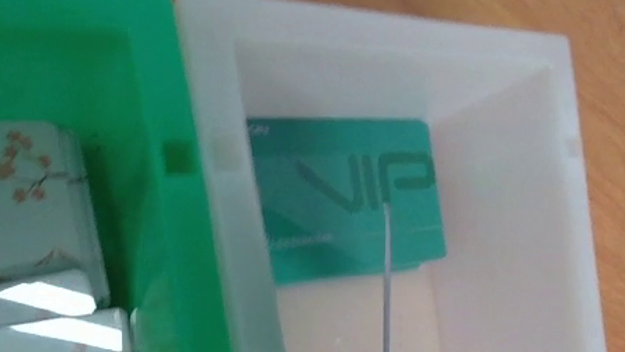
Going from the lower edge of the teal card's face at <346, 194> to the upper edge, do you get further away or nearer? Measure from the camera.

further away

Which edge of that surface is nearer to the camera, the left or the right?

the left edge

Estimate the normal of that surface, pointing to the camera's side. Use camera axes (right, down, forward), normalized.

x=0.41, y=-0.20, z=-0.89

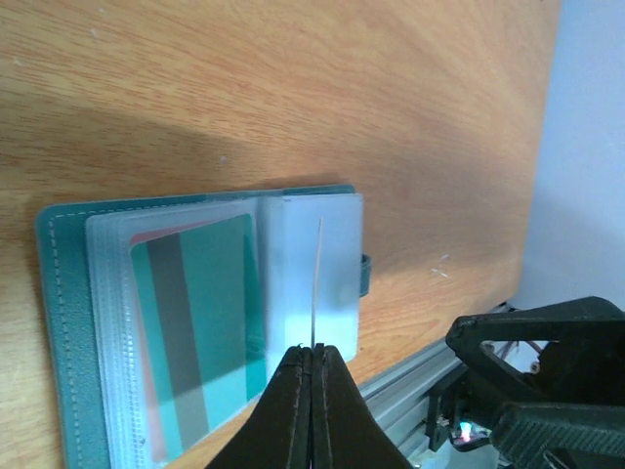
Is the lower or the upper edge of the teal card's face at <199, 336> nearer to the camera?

the upper edge

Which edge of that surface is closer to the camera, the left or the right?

the left edge

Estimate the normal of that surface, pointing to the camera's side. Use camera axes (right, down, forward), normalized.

x=0.77, y=0.13, z=-0.63

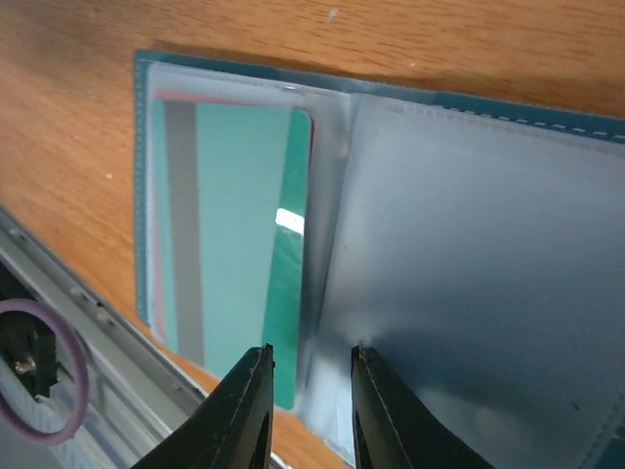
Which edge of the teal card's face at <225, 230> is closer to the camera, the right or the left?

the right edge

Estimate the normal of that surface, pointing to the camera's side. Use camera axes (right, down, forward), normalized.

x=-0.54, y=0.22, z=-0.81

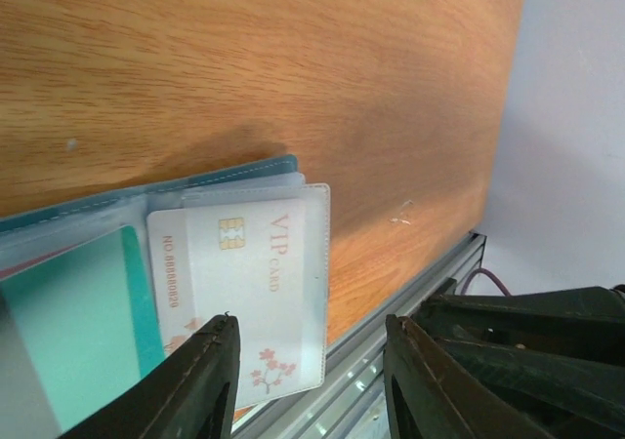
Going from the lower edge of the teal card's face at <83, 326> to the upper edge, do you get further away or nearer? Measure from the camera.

nearer

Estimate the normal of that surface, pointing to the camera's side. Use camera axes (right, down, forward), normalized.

x=0.83, y=0.19, z=-0.52

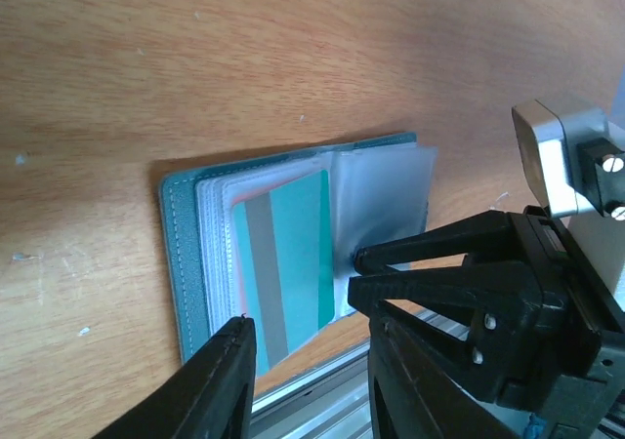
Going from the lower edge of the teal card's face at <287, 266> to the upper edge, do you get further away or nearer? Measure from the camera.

nearer

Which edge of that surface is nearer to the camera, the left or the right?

the left edge

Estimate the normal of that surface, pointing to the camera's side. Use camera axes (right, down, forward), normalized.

x=0.70, y=0.26, z=-0.67

